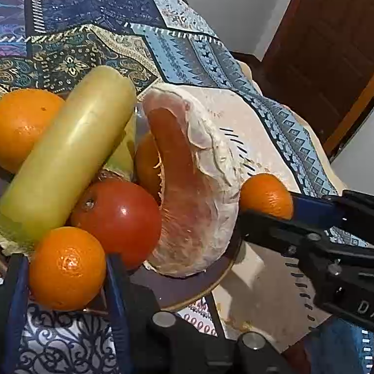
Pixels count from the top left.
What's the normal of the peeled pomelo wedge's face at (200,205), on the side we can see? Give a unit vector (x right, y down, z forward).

(-0.36, 0.19, -0.92)

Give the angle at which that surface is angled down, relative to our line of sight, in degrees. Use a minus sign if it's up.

15

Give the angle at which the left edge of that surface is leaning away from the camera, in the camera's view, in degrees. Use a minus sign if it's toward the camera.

19

